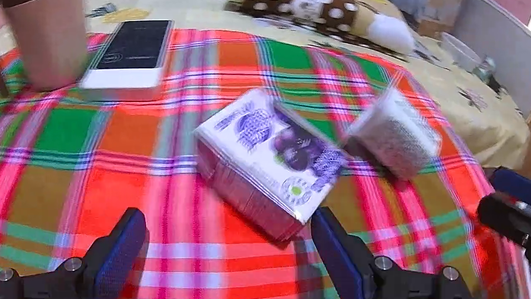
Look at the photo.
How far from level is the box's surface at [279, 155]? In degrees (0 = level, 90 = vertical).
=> 8 deg
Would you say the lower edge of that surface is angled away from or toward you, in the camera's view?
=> Toward me
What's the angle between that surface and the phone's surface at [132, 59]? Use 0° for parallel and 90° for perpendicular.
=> 8 deg
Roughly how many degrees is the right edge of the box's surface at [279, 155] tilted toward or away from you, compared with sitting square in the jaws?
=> 8 deg away from me
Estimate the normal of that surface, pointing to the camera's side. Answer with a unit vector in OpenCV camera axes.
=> x=0.26, y=-0.52, z=-0.81
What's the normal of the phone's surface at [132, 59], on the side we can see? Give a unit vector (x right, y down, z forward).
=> x=0.22, y=-0.64, z=-0.74
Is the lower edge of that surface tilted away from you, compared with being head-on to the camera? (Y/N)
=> N
